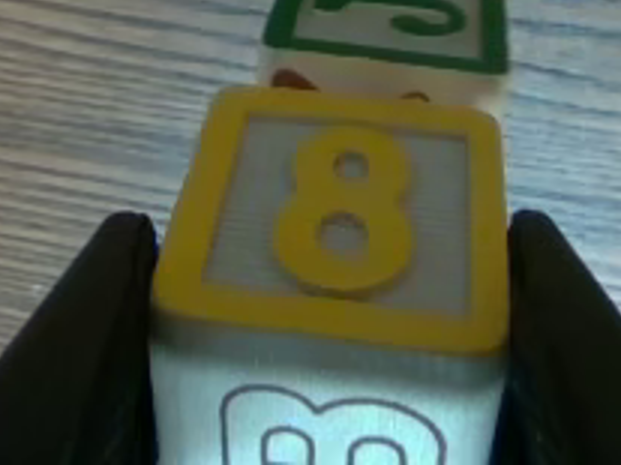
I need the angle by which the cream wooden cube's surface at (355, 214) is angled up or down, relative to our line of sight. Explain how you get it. Normal (right, down, forward): (0.03, -0.58, -0.81)
Result: up by 37°
